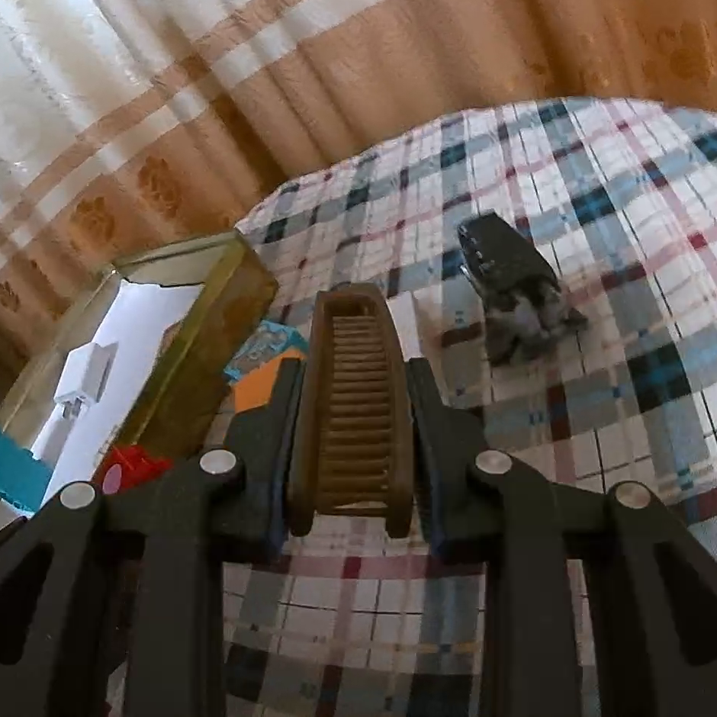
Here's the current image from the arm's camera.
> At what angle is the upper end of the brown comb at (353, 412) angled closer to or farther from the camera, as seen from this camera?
43° farther from the camera.
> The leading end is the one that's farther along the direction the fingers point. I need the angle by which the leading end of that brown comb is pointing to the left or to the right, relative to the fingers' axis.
0°.
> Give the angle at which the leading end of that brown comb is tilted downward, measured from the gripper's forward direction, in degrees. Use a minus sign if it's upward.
-16
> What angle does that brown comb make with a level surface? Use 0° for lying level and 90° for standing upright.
4°.
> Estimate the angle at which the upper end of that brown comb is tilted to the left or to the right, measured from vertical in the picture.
0°.
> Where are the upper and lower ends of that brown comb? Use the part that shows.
(352, 284) and (353, 538)
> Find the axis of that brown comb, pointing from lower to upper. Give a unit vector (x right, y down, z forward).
(-0.01, -0.70, 0.71)
